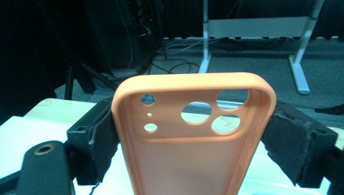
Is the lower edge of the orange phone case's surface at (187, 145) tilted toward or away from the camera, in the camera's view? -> Away.
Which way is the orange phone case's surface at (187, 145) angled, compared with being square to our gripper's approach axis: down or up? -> Down.
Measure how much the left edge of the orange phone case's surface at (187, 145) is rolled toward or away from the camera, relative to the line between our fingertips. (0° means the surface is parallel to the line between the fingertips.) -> 0 degrees.
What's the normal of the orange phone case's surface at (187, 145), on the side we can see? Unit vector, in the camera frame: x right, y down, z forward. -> (0.00, 0.47, -0.89)
